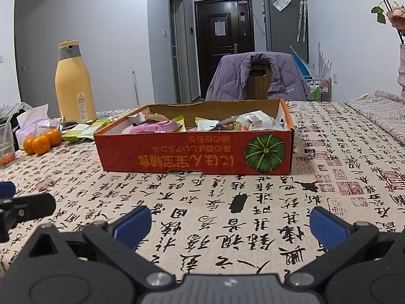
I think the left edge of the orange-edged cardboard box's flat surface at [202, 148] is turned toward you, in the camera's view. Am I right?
Nope.

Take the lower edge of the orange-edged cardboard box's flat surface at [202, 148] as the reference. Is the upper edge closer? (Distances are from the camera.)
Yep.

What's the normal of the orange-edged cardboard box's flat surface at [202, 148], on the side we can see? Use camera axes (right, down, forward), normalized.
[-0.23, 0.45, -0.87]

